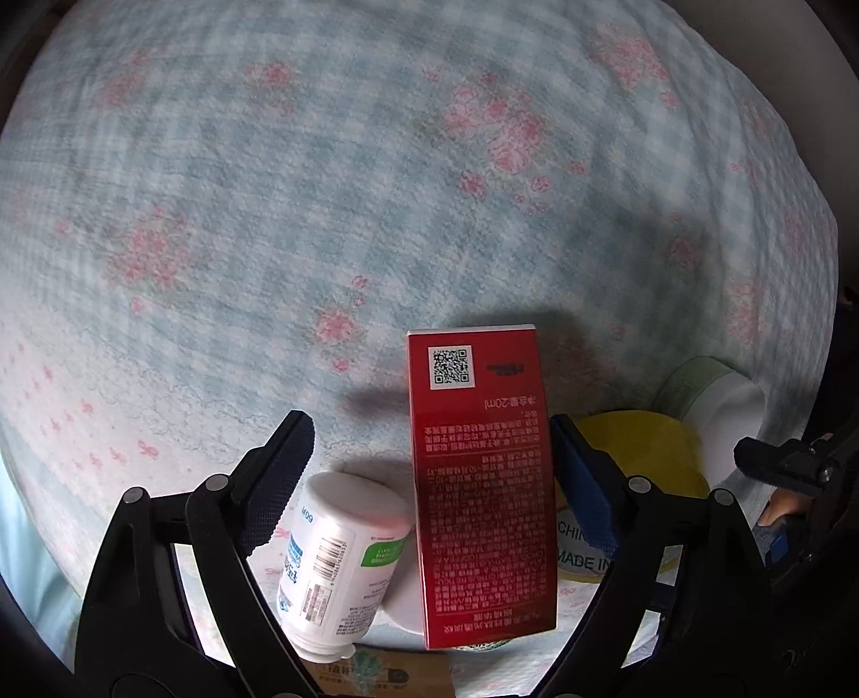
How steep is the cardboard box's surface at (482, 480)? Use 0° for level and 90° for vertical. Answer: 36 degrees
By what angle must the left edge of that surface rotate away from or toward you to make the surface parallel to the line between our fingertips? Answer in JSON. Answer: {"turn": "toward", "degrees": 3}
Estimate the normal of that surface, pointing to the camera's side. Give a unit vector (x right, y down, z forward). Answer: (-0.03, -0.31, -0.95)
